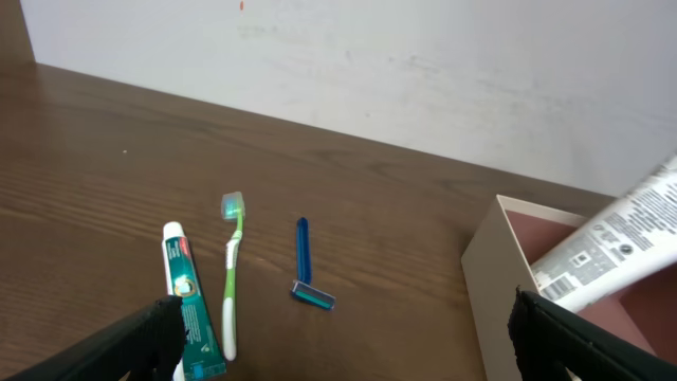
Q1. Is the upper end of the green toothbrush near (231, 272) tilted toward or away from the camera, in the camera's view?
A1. away

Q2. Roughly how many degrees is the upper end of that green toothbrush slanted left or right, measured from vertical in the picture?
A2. 3° right

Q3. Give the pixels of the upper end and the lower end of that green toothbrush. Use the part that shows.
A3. (236, 191) and (226, 360)

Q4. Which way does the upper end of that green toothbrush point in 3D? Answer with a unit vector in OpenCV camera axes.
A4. x=-0.20, y=-0.57, z=0.80

